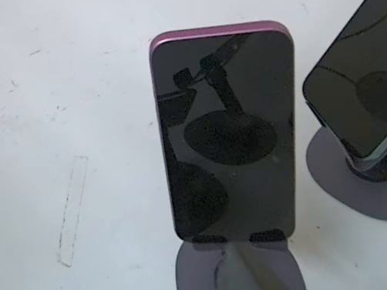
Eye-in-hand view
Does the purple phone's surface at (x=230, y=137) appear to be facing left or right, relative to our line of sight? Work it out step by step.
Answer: Normal (right, down, forward): x=0.10, y=0.69, z=-0.71
Result: right
